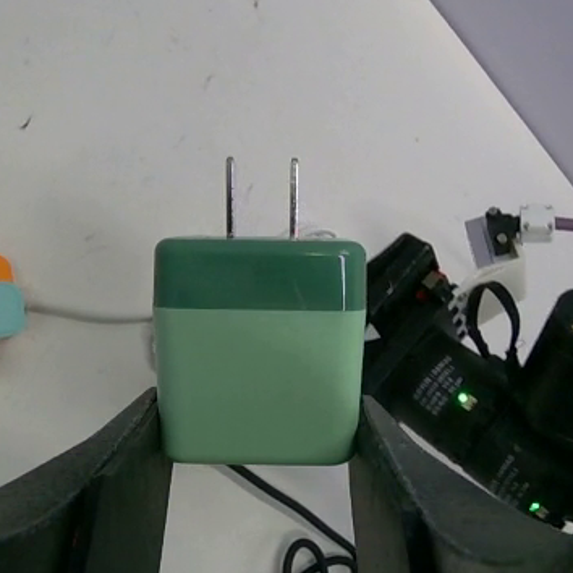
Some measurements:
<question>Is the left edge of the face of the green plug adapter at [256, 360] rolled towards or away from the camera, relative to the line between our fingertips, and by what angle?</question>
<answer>0 degrees</answer>
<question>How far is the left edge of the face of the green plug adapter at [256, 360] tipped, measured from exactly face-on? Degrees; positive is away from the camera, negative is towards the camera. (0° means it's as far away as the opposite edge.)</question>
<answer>3</answer>
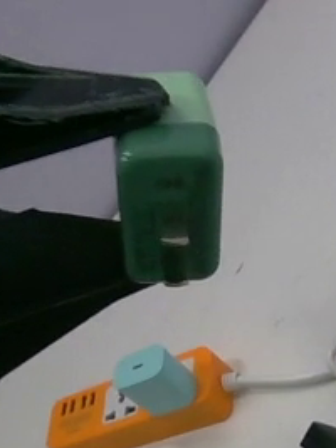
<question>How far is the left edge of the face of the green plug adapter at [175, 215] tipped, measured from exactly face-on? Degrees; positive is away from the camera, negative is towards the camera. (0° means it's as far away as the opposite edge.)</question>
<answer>-4</answer>
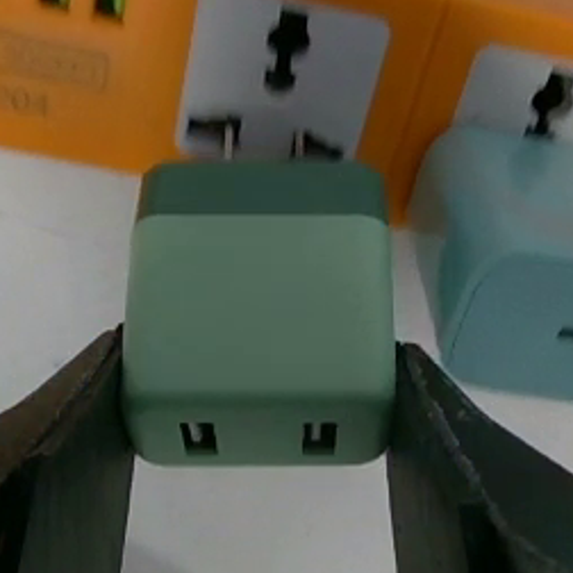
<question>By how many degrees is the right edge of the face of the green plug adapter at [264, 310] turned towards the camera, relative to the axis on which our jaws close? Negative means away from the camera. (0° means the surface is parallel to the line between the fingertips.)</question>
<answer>-1</answer>
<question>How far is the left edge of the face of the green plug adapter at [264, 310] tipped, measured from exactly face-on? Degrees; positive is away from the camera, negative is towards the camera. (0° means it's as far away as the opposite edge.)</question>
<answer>2</answer>
